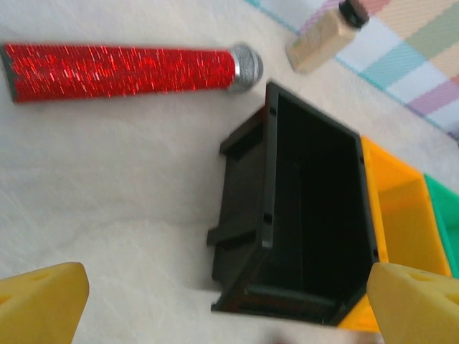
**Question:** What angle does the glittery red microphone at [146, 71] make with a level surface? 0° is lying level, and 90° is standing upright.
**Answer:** 2°

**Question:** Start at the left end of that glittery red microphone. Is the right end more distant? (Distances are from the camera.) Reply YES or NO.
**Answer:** YES

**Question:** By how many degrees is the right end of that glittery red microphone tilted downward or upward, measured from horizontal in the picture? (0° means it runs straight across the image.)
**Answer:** up by 1°

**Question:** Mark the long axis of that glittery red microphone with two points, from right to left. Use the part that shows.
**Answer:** [262, 70] and [5, 73]

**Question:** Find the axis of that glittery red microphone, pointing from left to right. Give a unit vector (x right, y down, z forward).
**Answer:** x=0.77, y=-0.22, z=0.60

